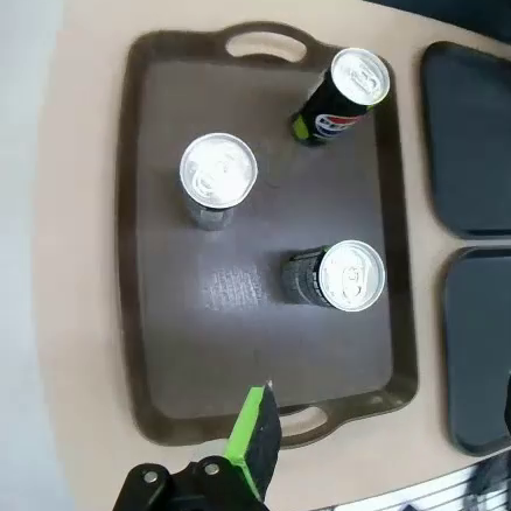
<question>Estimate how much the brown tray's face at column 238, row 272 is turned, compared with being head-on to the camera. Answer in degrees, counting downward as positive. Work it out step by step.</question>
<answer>Normal (right, down, forward): x=0.18, y=-0.07, z=-0.98
Result: -2</answer>
